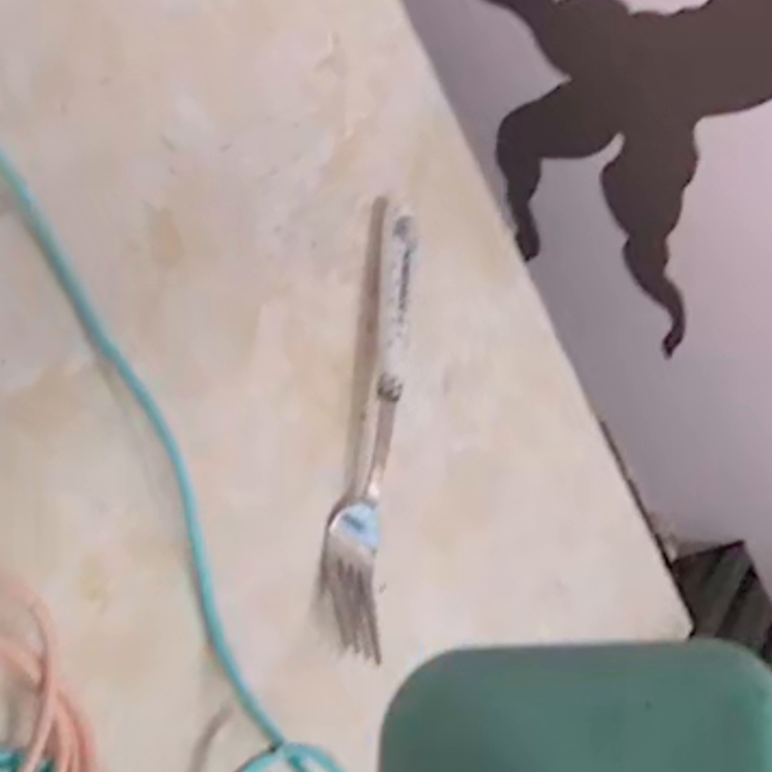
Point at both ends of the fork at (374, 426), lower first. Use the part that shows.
(340, 656) and (407, 203)

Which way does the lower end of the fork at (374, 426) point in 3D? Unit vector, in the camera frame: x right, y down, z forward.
(-0.13, 0.84, -0.53)

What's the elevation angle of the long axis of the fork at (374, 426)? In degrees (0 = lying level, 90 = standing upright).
2 degrees

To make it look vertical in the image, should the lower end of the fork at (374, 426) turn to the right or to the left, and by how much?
turn it 8 degrees to the right

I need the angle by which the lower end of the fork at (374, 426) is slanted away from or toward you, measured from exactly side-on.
31 degrees toward me

